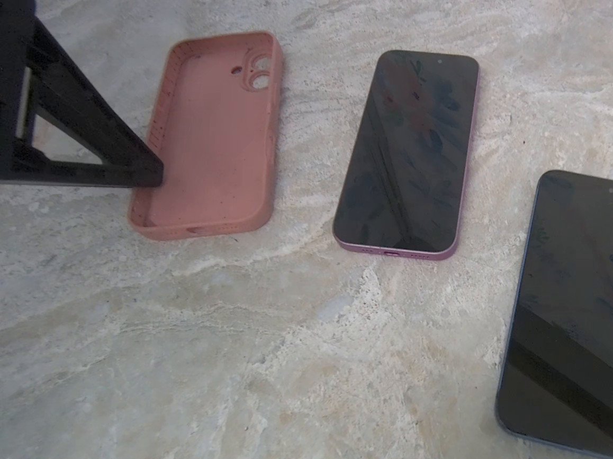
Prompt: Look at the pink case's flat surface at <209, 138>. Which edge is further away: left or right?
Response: left

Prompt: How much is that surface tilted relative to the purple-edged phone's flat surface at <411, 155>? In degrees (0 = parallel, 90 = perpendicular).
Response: 0°

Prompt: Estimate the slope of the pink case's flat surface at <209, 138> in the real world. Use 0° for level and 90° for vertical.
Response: 1°

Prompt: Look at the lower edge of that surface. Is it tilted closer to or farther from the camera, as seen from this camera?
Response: closer

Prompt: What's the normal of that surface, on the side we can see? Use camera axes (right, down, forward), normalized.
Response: x=-0.38, y=-0.54, z=-0.75

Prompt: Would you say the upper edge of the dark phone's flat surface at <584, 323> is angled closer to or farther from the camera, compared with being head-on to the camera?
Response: farther

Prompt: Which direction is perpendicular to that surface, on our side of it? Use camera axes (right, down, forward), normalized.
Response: x=-0.38, y=-0.53, z=-0.76

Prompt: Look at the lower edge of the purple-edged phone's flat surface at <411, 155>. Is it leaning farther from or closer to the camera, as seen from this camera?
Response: closer

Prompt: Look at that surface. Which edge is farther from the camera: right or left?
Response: left

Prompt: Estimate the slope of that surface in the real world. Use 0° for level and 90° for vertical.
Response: 1°

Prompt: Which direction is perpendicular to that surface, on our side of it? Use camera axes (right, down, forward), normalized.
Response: x=-0.37, y=-0.54, z=-0.76

